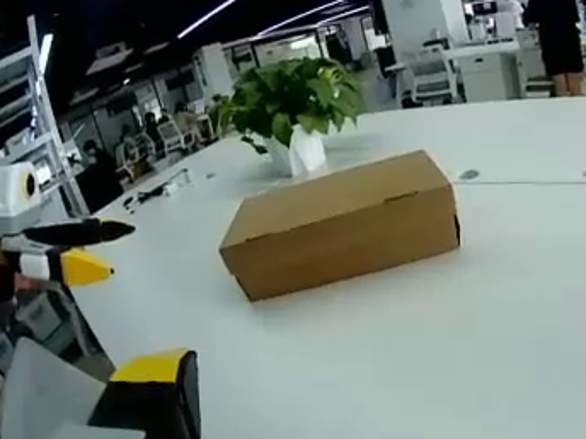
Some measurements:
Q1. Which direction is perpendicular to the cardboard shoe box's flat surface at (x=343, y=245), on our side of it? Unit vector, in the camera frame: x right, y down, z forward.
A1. (-0.10, 0.47, -0.88)

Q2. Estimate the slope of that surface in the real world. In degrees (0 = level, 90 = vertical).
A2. 89°

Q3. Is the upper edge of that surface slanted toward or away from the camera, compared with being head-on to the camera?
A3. toward

